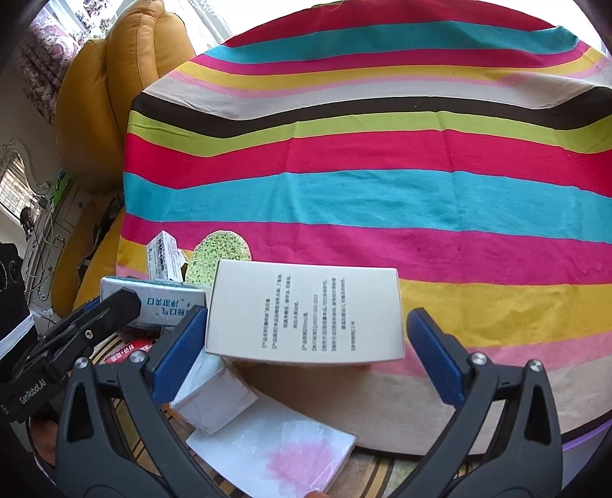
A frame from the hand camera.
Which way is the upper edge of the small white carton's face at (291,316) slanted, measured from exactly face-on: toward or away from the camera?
away
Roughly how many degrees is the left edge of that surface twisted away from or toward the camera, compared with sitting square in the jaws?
toward by 2°
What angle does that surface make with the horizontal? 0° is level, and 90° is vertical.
22°
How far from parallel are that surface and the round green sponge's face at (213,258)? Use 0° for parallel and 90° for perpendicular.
24°
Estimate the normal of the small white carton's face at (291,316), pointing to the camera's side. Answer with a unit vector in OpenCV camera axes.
(0.02, -0.47, -0.88)
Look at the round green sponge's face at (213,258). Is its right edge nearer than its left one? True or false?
true
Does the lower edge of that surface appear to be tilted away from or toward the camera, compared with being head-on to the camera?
toward
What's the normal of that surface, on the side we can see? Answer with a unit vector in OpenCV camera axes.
(-0.38, -0.42, -0.82)
